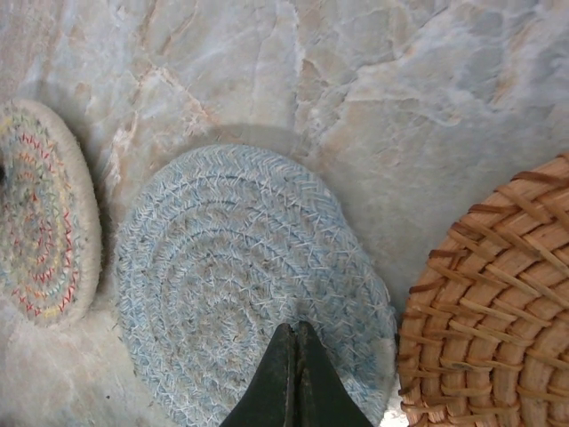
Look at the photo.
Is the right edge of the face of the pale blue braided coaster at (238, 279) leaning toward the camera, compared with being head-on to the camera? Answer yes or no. Yes
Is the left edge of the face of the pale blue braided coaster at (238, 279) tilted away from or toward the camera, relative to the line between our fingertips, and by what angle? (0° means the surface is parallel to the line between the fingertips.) Away by 27 degrees
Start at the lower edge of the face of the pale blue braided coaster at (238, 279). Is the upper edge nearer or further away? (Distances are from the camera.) Nearer
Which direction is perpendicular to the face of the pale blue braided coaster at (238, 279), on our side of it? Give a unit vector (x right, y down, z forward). (-0.48, 0.16, -0.86)
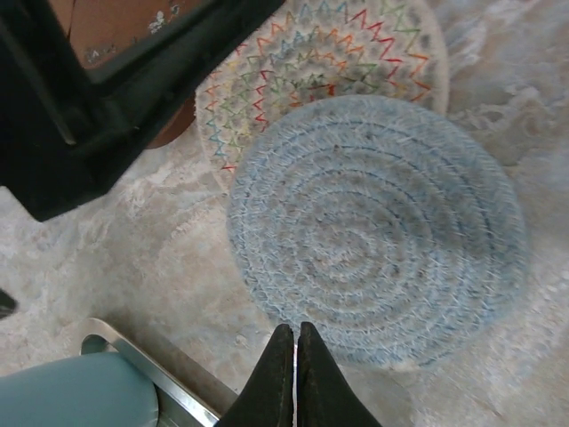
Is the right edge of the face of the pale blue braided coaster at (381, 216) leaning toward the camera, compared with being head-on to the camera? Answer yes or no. Yes
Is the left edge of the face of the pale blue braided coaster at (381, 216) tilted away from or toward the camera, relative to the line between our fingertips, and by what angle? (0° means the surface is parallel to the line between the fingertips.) Away by 24 degrees
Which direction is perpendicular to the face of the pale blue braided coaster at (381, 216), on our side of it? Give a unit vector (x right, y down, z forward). (-0.43, 0.27, -0.86)
